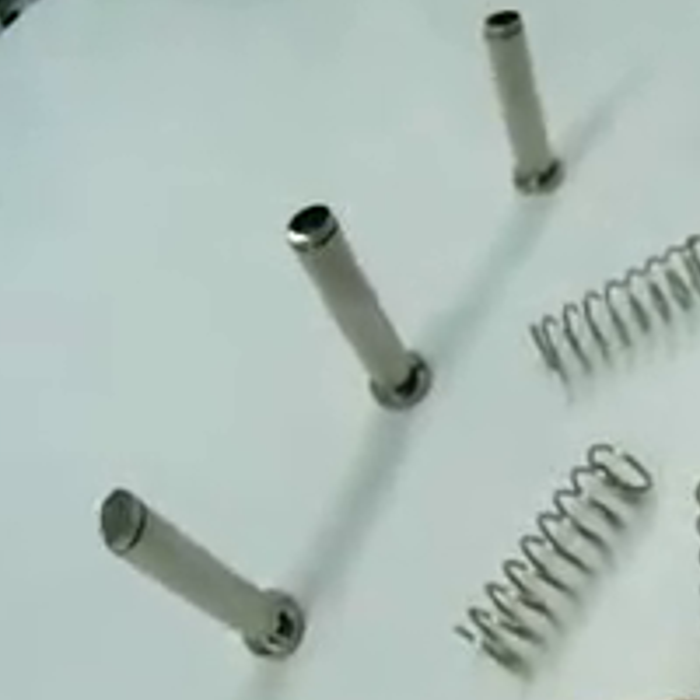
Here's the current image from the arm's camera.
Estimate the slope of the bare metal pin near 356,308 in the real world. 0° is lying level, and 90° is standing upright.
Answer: 90°
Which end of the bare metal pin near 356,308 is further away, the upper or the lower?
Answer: Lower
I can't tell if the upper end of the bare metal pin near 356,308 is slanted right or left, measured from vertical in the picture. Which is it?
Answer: Left
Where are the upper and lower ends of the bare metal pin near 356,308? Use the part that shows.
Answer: 300,211 and 416,403
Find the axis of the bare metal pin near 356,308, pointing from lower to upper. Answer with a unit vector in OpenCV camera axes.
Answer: x=-0.42, y=-0.59, z=-0.68
